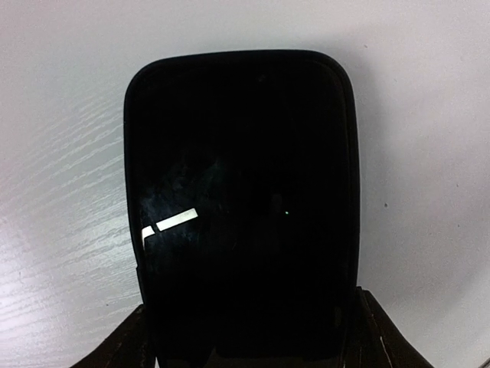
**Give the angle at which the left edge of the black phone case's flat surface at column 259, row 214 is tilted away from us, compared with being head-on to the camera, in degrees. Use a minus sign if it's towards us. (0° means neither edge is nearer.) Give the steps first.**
Normal (right, down, forward): (0.01, 0.06, -1.00)
Result: -4

